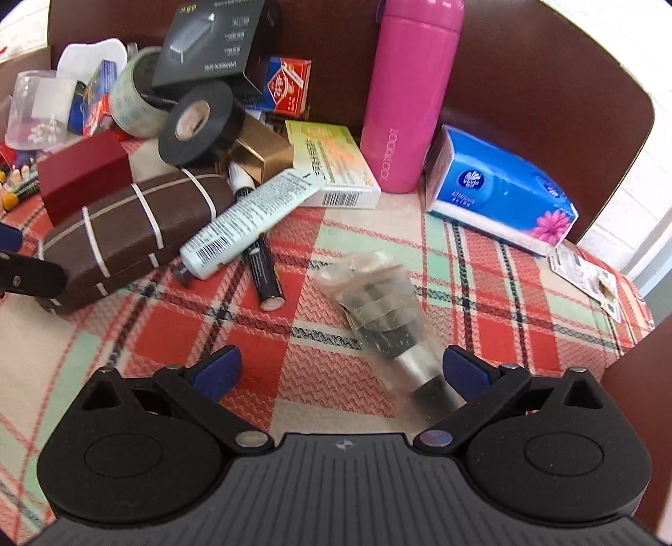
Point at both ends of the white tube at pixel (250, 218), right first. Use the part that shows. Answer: (314, 168) and (189, 271)
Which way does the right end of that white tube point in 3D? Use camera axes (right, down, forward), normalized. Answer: [0.61, -0.66, 0.45]
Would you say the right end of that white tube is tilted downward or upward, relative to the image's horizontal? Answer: up
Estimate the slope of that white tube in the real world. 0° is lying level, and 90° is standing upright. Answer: 10°
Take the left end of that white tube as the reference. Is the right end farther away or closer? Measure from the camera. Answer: farther away
